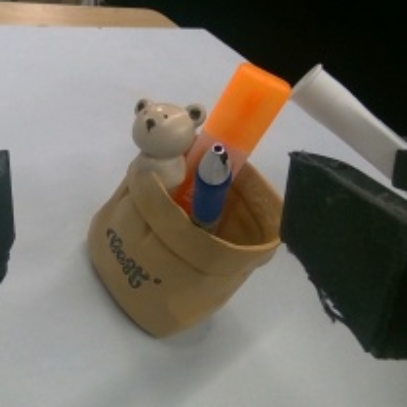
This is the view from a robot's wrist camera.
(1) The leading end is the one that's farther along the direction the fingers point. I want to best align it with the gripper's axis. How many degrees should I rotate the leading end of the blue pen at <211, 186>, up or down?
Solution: turn it up by 45°
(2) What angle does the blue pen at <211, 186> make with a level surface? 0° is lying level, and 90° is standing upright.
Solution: 57°
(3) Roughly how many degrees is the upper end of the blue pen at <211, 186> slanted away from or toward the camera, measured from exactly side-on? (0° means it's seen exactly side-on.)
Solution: toward by 65°
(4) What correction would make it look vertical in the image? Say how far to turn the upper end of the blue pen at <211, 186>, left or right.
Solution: turn it left by 12°
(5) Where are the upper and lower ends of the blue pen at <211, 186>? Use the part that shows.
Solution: <220, 144> and <202, 229>
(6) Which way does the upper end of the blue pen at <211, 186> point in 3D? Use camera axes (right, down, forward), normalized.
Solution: (0.08, -0.39, -0.92)
